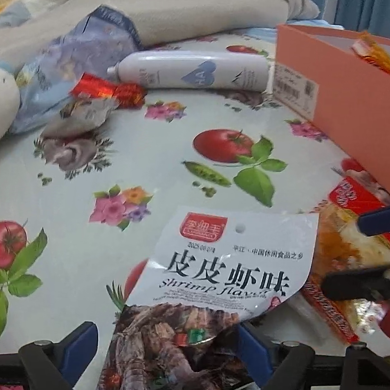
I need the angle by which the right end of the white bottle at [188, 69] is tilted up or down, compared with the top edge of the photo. 2° down
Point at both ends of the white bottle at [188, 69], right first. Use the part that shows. [268, 76] and [107, 72]
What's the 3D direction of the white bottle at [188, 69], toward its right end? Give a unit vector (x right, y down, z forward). x=1.00, y=0.04, z=0.02
